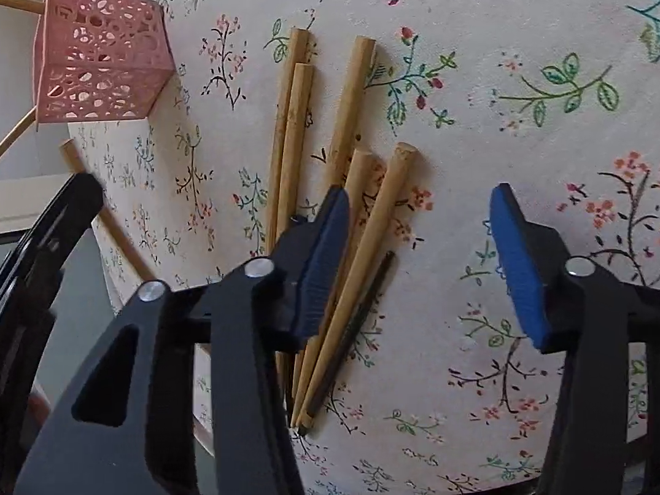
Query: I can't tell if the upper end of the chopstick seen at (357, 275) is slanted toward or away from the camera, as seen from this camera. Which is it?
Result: Toward the camera
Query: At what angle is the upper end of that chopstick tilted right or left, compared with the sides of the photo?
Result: 21° right
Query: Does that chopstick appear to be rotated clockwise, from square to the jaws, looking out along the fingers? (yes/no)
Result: Yes
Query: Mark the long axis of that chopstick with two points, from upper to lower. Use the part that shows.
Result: (408, 144) and (307, 403)
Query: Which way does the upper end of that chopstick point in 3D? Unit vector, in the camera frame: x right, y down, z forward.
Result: (0.27, -0.79, -0.55)
